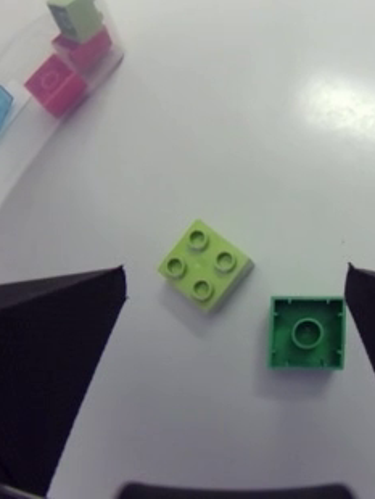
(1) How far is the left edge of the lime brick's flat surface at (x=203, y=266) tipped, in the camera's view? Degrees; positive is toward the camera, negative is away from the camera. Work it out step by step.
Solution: Normal (right, down, forward): (-0.28, -0.18, -0.94)
Result: -14
